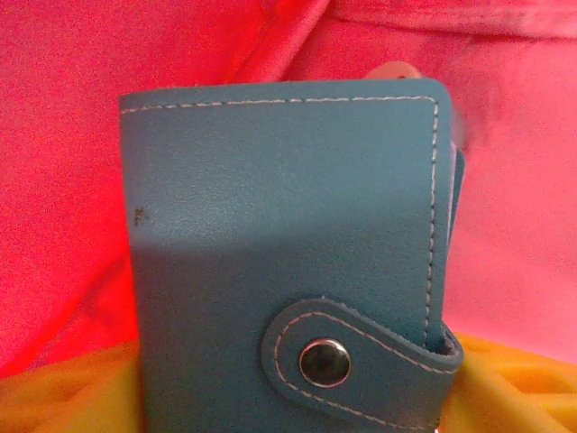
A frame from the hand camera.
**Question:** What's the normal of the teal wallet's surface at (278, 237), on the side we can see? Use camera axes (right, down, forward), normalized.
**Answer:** (0.02, 0.11, -0.99)

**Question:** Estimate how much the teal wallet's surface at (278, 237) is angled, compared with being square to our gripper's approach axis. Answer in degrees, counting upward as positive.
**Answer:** 19

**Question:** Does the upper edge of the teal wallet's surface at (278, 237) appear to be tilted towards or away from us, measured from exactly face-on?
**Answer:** Towards us

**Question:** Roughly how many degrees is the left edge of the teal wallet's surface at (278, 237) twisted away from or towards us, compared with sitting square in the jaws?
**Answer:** Towards us by 1 deg

